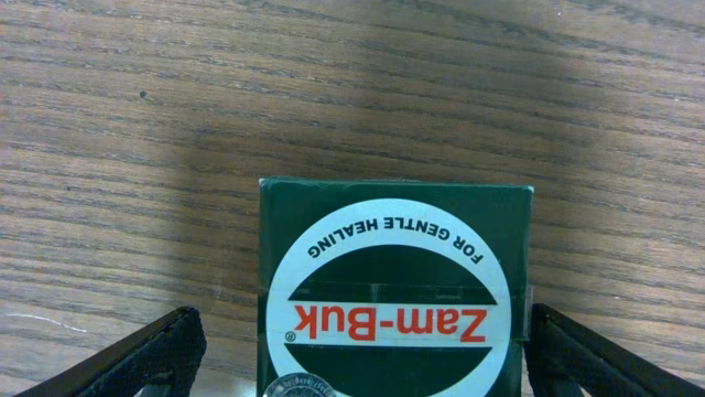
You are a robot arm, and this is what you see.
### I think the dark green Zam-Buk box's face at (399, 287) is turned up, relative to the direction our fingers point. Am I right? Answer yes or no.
yes

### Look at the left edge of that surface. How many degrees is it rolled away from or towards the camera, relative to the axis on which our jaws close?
0°

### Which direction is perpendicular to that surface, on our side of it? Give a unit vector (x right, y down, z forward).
(-0.01, 0.00, -1.00)

